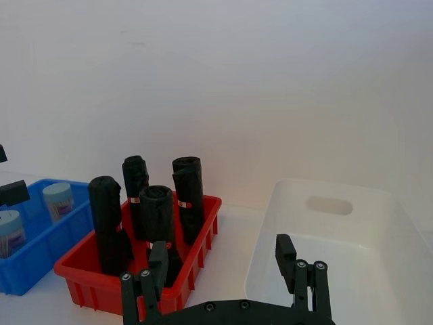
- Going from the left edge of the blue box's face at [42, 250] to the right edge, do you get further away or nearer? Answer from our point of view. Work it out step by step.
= Normal (right, down, forward): (0.97, 0.16, -0.20)
Result: further away
